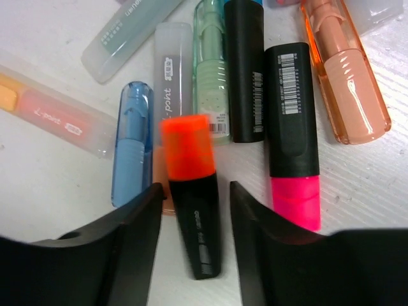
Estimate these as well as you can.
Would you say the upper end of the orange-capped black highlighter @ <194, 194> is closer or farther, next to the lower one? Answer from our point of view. Closer.
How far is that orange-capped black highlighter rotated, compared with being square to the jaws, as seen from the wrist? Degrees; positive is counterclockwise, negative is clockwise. 9
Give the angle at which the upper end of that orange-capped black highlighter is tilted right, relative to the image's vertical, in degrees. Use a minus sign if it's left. -9
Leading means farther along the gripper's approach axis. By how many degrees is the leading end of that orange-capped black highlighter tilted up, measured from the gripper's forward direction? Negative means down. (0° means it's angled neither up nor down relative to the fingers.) 52
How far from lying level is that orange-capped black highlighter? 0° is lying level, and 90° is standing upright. 6 deg.
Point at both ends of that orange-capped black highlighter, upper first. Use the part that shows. <183, 116> and <207, 278>
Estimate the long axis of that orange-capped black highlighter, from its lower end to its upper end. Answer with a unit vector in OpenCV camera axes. [-0.13, -0.97, -0.20]
